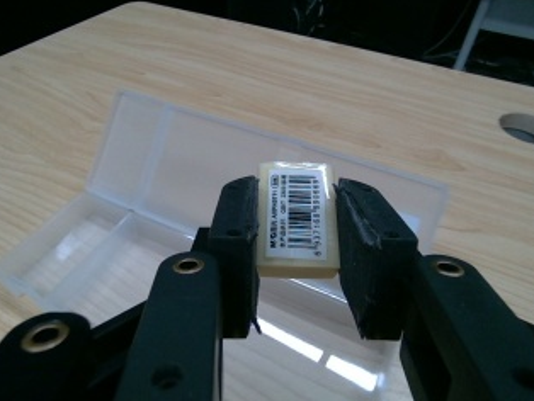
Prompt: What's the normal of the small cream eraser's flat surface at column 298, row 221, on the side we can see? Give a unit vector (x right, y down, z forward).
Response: (0.00, -0.56, -0.83)

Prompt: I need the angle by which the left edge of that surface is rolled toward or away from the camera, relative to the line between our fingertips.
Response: 0°

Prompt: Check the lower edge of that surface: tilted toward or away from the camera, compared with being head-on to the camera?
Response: toward

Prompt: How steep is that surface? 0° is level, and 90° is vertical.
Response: 10°

